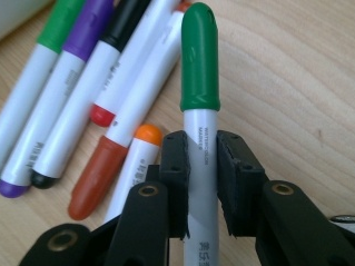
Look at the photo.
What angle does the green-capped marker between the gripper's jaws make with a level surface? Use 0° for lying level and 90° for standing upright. 4°
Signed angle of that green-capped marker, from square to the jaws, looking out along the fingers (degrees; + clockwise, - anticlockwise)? -2
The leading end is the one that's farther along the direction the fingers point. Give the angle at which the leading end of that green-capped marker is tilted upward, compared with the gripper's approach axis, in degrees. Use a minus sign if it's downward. 69
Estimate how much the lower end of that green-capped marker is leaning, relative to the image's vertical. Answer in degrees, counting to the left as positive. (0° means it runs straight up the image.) -2
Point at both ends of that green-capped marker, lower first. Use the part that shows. (x=201, y=111) and (x=198, y=3)
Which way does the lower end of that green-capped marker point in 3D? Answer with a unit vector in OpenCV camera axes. x=0.02, y=1.00, z=-0.06
